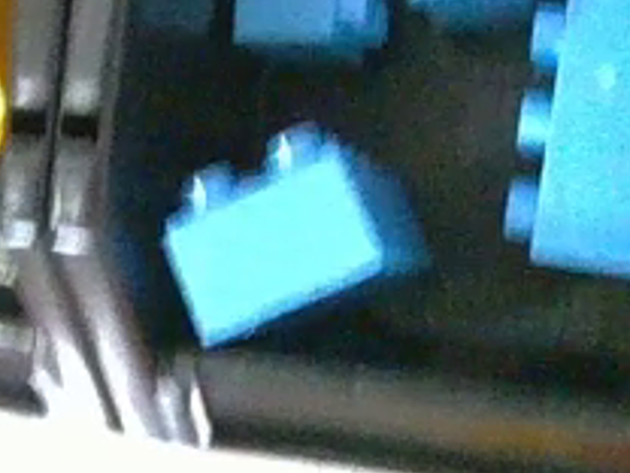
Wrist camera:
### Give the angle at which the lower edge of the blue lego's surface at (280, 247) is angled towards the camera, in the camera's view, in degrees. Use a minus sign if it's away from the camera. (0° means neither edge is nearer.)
1

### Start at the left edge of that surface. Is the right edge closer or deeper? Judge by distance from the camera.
Closer

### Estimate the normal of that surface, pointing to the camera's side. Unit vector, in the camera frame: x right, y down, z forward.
x=-0.21, y=-0.02, z=-0.98

